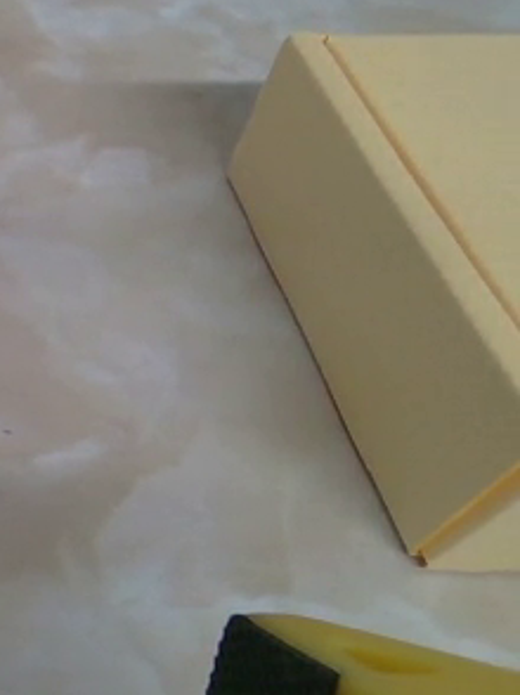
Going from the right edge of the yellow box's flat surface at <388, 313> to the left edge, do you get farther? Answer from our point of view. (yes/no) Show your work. Normal (right, down, forward): (-0.89, 0.05, -0.45)
Result: yes
